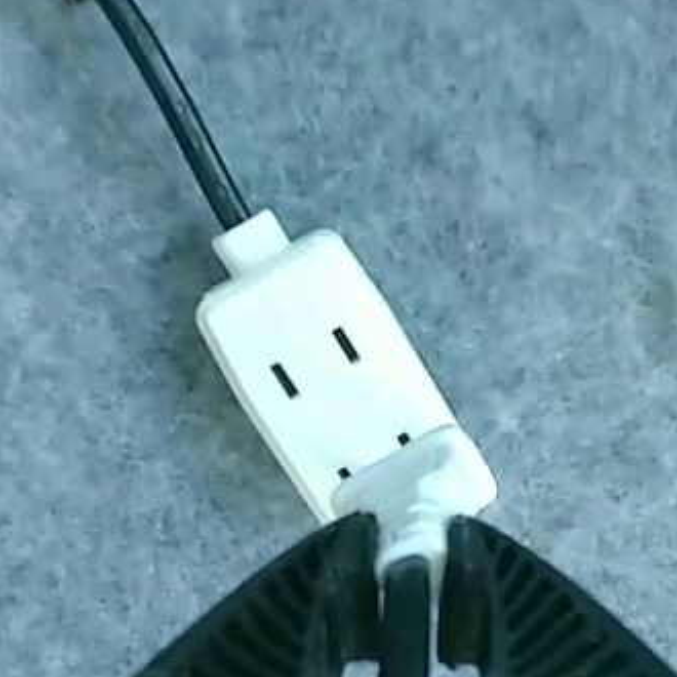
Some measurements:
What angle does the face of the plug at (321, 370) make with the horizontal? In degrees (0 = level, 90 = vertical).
2°.
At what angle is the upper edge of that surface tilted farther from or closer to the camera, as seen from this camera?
Closer by 9°.
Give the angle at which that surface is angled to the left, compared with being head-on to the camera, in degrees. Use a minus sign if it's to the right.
4
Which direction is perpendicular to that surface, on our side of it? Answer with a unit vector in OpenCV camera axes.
[-0.04, 0.12, -0.99]
